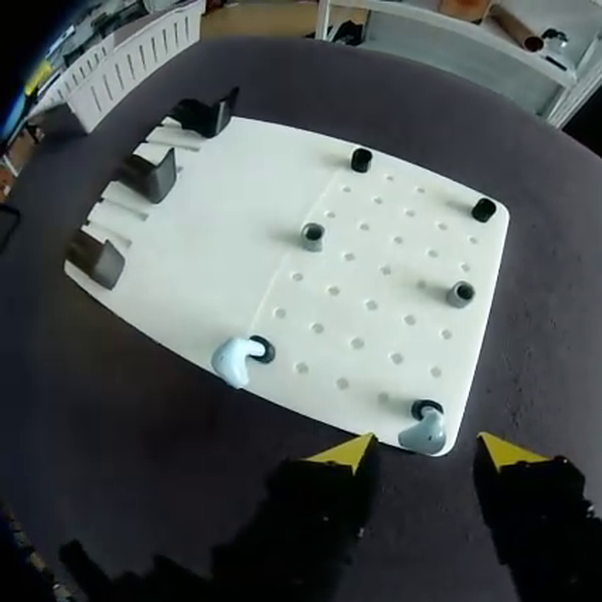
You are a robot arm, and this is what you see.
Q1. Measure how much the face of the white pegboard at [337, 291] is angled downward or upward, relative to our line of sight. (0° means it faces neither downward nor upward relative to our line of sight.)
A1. upward by 20 deg

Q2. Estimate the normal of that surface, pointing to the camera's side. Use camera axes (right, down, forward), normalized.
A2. x=-0.12, y=-0.32, z=-0.94

